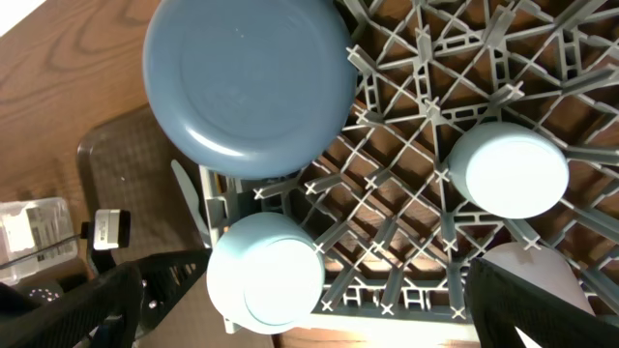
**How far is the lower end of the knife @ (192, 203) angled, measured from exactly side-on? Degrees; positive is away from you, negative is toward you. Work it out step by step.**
Ends: lower (209, 247); upper (176, 159)
Axis, upper to lower (right, down, forward): (0.39, 0.92, -0.09)
Result: -8

